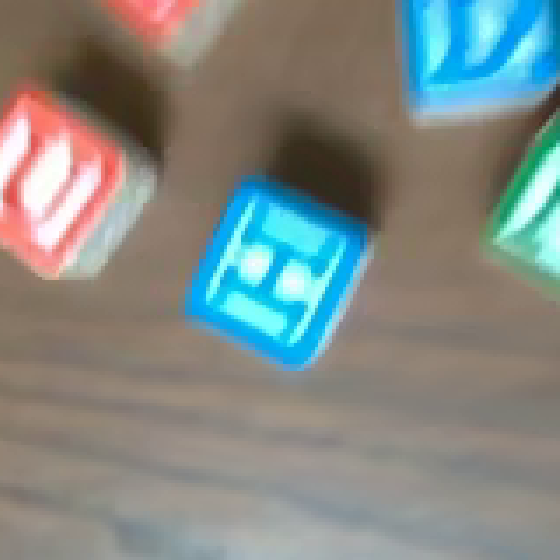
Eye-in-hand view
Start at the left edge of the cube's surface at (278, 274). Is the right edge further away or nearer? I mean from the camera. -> Nearer.
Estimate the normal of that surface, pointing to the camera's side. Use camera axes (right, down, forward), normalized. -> [-0.18, 0.01, -0.98]
